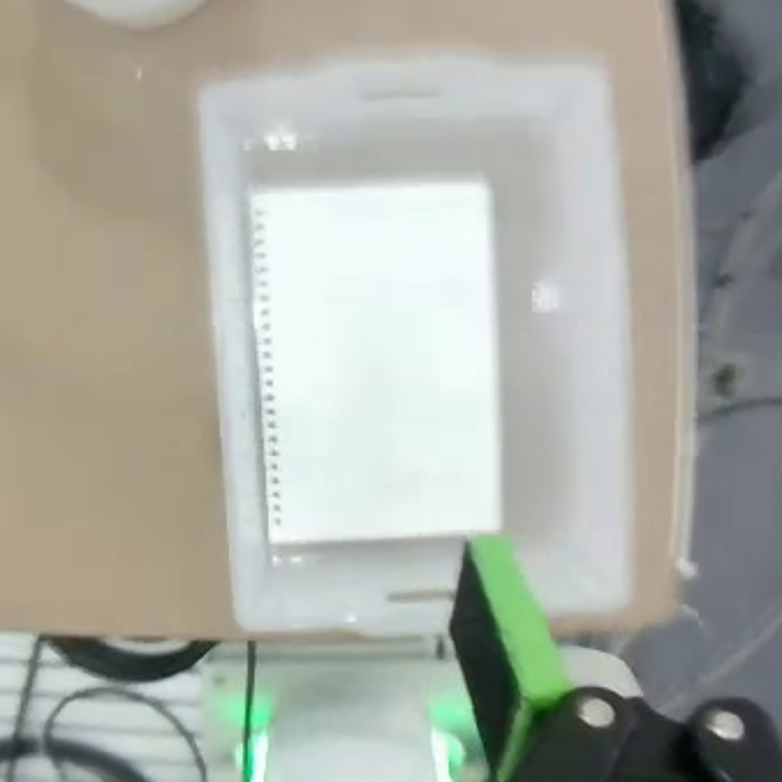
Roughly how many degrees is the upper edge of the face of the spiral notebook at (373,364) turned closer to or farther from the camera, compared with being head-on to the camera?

closer to the camera by 4°

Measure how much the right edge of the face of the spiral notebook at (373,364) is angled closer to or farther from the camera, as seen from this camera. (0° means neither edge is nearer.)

farther from the camera by 3°

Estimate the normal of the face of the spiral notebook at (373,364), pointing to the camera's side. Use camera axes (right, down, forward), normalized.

(0.08, 0.10, -0.99)

